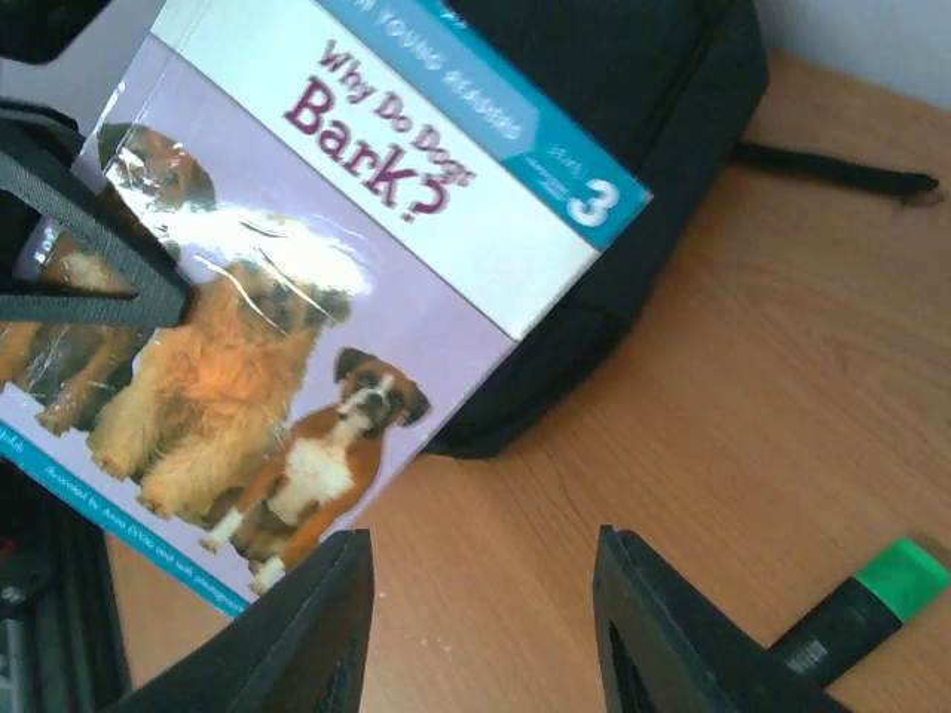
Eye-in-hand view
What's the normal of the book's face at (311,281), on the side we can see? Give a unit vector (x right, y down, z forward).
(-0.03, 0.28, -0.96)
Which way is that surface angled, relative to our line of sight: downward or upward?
Down
